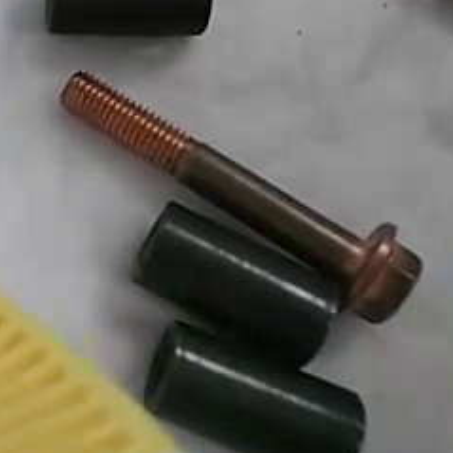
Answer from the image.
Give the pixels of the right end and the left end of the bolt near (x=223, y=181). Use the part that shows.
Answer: (x=407, y=294) and (x=66, y=85)
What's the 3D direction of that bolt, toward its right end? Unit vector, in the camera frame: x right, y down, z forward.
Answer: [0.84, 0.55, -0.04]
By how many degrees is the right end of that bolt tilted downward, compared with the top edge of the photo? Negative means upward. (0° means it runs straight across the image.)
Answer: 31
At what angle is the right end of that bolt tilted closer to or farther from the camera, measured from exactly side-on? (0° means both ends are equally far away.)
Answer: Closer by 4°.
